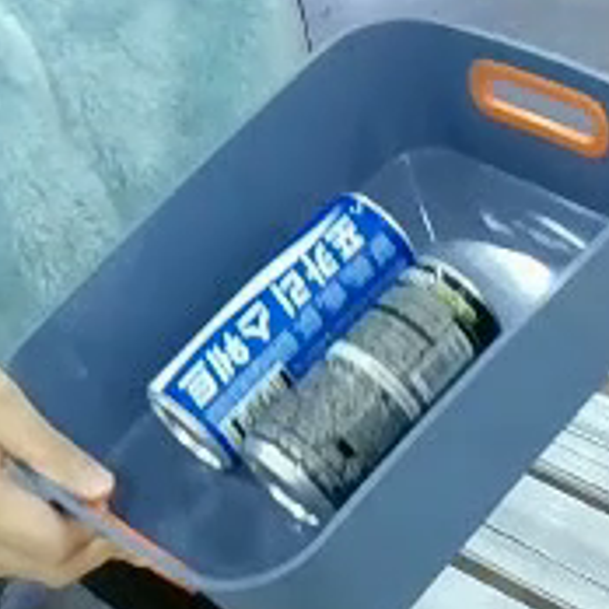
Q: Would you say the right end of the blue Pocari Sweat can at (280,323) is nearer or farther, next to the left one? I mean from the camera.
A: farther
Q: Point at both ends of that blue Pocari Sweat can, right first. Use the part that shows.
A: (393,221) and (169,428)
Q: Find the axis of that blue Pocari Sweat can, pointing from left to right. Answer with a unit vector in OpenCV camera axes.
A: x=0.71, y=-0.65, z=0.26
